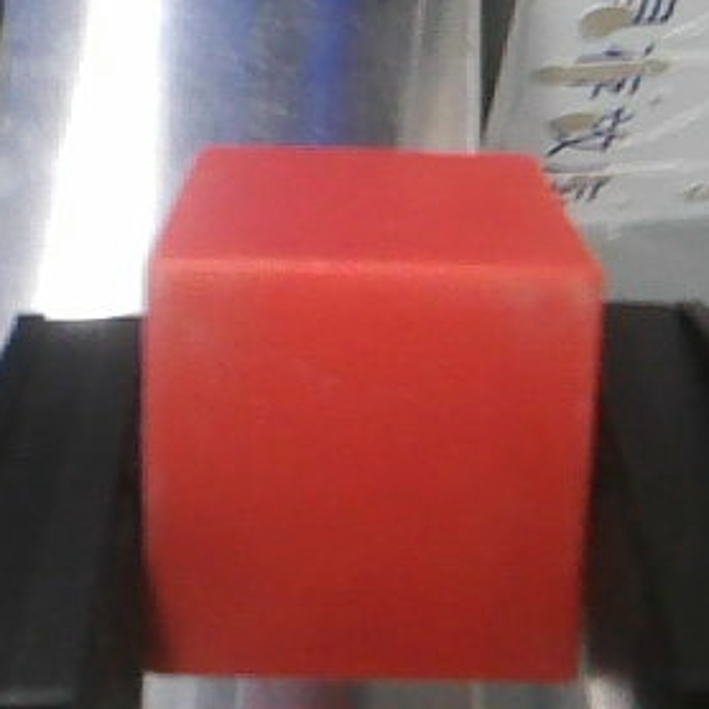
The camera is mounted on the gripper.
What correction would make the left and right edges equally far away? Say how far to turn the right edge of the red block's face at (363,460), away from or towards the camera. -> turn it 4° towards the camera
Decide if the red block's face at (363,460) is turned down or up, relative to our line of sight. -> down
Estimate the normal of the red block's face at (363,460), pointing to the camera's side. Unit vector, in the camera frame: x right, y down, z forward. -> [0.06, 0.40, -0.91]
